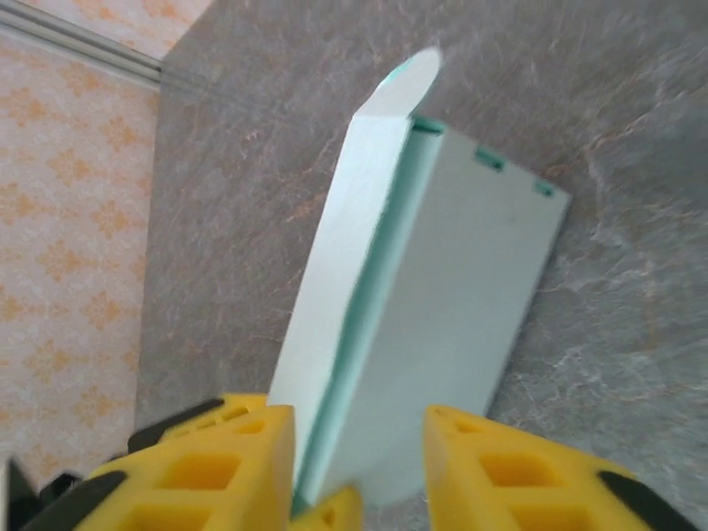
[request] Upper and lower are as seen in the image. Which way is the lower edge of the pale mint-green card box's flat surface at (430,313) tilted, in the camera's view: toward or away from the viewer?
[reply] away from the viewer
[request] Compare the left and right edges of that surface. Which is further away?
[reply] the right edge
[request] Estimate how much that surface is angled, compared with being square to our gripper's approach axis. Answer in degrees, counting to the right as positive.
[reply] 38
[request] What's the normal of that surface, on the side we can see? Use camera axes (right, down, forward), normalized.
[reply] x=0.61, y=0.33, z=-0.72
